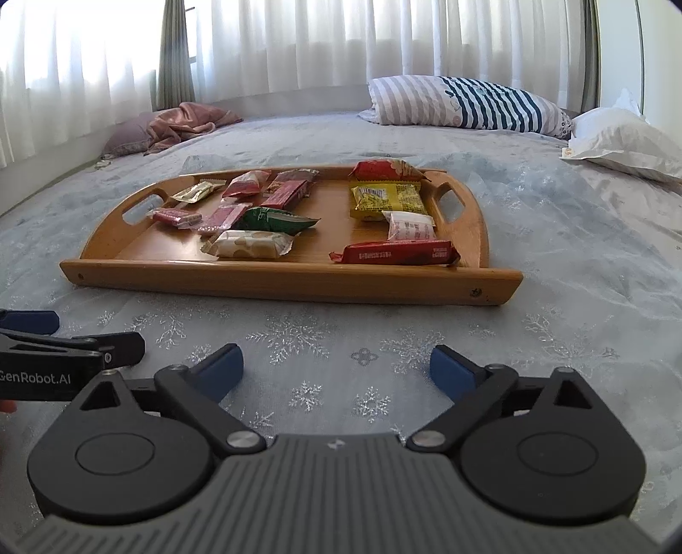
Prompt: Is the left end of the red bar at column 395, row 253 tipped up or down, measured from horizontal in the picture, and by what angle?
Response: 0 deg

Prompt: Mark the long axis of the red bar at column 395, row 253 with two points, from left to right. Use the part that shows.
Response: column 329, row 253 and column 460, row 253

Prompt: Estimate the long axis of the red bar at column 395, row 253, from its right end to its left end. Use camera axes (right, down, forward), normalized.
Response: (-0.98, 0.00, 0.20)

